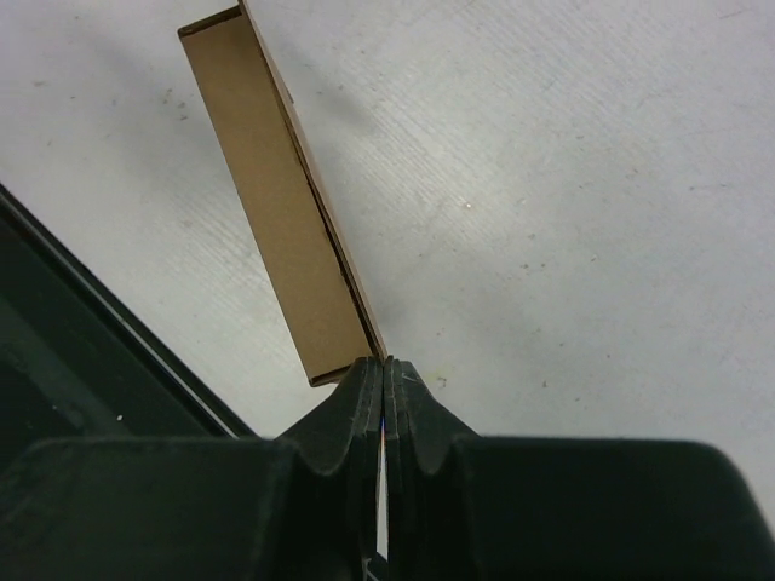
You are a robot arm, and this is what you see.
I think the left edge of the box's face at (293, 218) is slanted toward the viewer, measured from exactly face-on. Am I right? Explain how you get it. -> Normal (right, down, forward): [-0.08, 0.04, -1.00]
Result: No.
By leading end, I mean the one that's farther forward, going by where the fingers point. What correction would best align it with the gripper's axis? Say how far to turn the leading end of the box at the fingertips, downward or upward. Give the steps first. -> Ends: upper (213, 14); lower (350, 373)
Axis, lower to upper (right, down, forward): [-0.36, -0.93, -0.01]
Fingers: [0.00, -0.76, 0.64]
Result: Turn it 40 deg downward.
